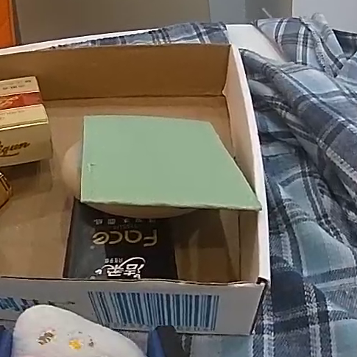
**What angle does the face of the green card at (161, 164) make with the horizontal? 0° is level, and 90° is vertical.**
16 degrees

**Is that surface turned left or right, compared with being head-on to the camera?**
right

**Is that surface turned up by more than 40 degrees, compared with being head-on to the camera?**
yes

